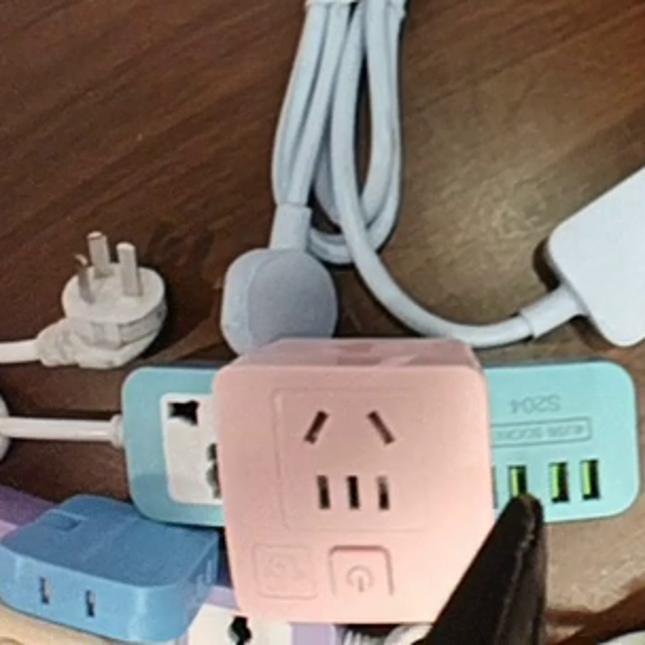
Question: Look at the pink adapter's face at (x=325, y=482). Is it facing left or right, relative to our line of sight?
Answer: Left

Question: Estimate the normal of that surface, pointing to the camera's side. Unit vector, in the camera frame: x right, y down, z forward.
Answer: x=-0.16, y=0.05, z=-0.99

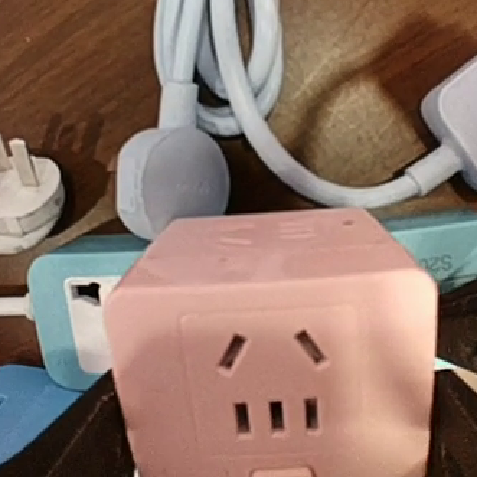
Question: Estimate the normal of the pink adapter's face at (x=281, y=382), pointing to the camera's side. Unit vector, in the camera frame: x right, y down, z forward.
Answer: x=-0.07, y=0.22, z=-0.97

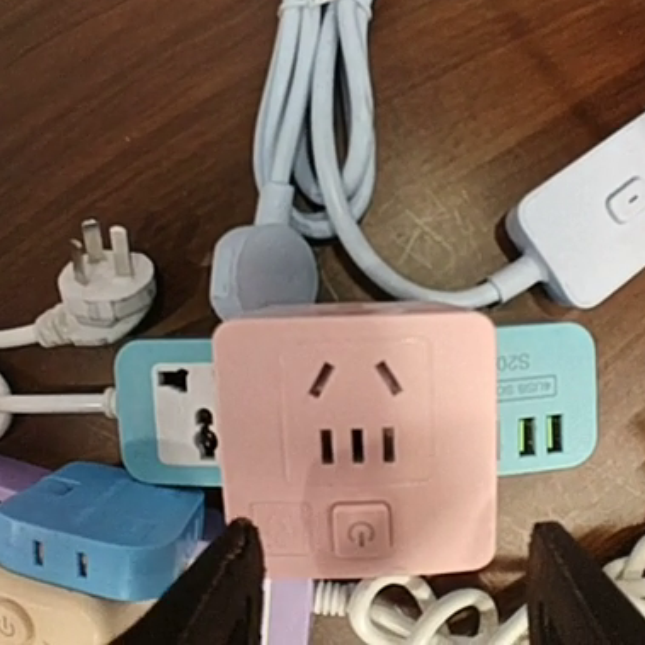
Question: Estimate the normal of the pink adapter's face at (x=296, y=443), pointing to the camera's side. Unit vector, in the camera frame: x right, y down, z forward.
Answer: x=-0.07, y=0.05, z=-1.00

